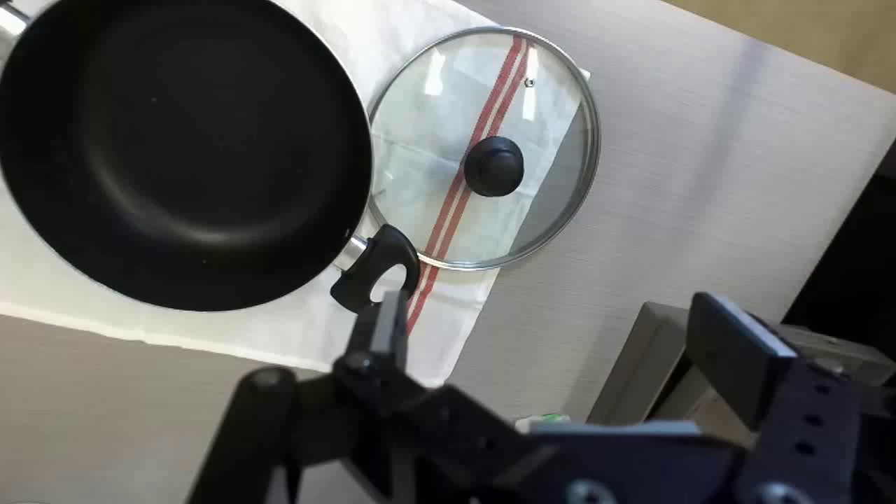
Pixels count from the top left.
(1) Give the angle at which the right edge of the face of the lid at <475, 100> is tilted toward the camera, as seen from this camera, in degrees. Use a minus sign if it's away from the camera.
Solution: -15
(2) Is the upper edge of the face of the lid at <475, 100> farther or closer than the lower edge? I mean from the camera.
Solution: closer
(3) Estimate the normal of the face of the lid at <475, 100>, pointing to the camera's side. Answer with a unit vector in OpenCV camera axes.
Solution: [0.21, 0.40, -0.89]
